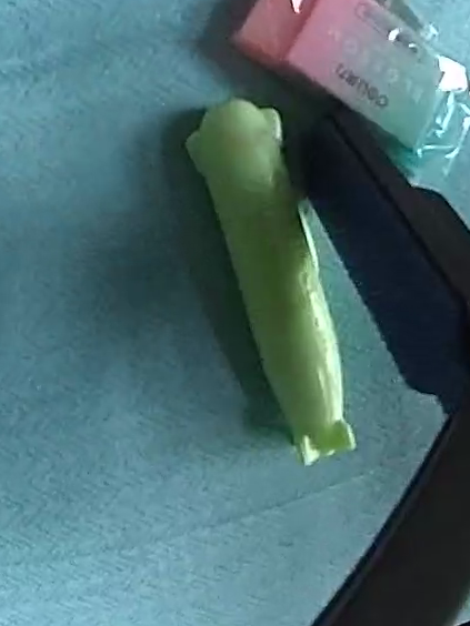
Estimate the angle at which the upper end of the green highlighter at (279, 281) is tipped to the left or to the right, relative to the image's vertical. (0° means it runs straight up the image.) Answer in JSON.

{"direction": "left", "degrees": 16}

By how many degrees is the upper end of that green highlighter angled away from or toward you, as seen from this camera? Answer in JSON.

{"direction": "toward", "degrees": 15}

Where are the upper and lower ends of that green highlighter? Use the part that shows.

(225, 102) and (325, 458)

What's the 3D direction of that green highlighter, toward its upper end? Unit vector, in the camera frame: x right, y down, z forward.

[-0.28, -0.92, -0.27]

